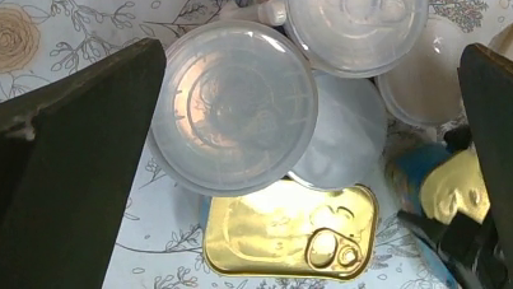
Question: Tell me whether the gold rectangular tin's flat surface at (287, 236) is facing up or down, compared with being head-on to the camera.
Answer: down

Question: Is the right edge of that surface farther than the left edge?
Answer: yes

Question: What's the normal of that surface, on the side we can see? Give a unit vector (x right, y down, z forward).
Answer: [0.21, 0.20, -0.96]

